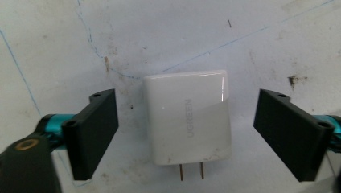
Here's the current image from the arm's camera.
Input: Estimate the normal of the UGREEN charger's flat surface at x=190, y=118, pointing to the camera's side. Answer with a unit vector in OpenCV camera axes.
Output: [0.00, 0.05, -1.00]
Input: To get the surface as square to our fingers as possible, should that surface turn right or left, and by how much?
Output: 0°.
